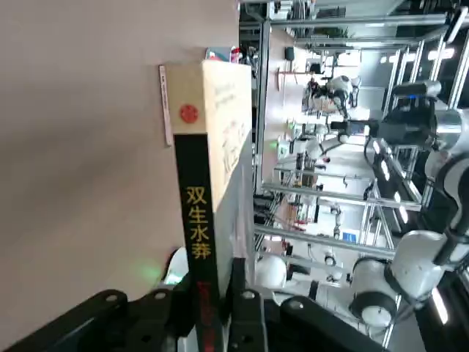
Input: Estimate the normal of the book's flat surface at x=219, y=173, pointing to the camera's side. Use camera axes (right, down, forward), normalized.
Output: [0.98, 0.03, -0.18]
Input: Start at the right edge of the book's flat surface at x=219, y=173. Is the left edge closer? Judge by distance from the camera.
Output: yes
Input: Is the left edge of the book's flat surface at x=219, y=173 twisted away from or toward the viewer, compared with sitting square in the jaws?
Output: toward
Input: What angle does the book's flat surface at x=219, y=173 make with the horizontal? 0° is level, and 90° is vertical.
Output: 9 degrees
